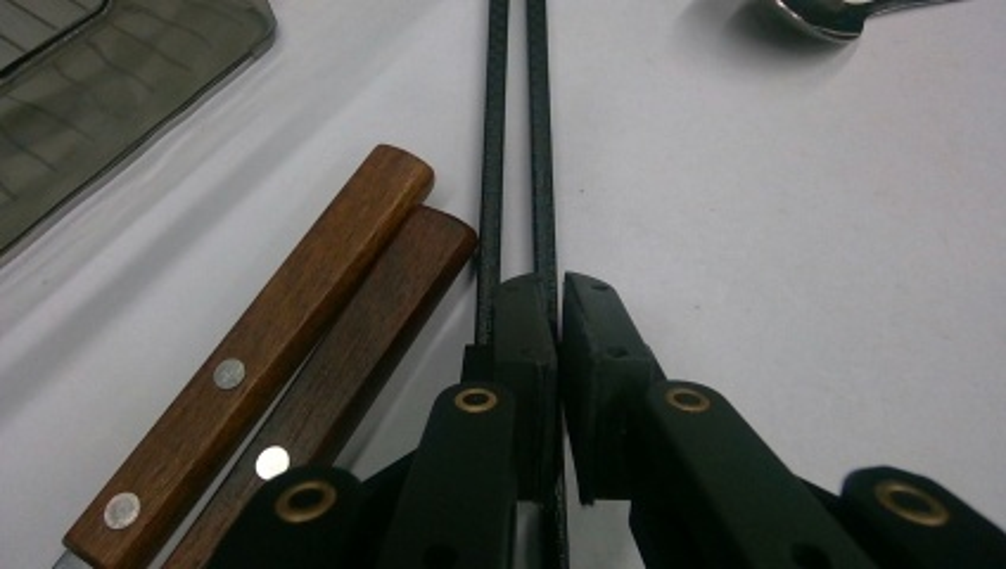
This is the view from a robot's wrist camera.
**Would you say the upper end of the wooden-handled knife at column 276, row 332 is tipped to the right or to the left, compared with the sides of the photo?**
right

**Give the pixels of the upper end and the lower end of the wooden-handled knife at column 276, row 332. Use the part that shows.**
column 414, row 155 and column 93, row 566

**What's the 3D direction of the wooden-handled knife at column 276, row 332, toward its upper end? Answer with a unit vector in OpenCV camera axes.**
[0.49, -0.80, 0.35]

